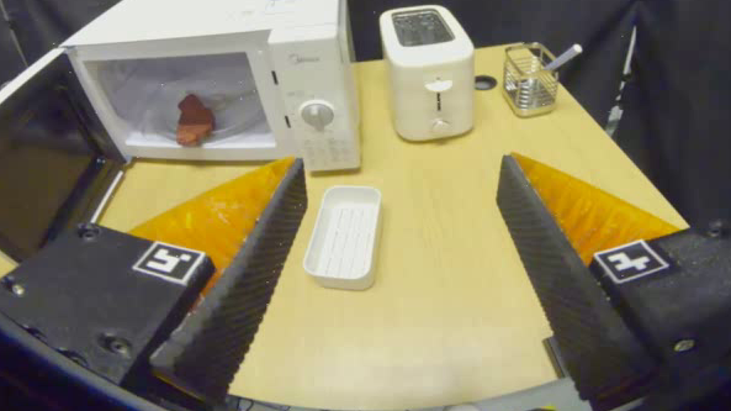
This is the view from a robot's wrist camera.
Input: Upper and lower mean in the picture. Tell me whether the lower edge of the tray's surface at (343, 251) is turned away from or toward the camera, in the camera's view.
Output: Toward
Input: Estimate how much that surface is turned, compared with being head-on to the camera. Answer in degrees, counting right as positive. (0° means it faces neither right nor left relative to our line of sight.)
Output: -12
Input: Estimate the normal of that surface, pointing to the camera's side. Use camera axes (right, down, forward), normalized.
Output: [-0.14, -0.59, -0.79]
